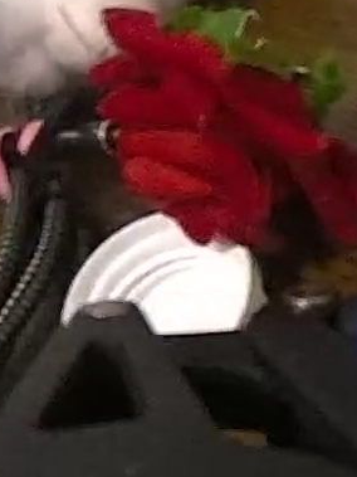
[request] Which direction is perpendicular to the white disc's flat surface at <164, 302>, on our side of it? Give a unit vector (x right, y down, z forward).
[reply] x=-0.44, y=-0.57, z=-0.69
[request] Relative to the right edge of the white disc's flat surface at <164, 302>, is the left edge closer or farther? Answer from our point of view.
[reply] farther
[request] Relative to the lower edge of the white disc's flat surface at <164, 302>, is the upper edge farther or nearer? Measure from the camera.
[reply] farther
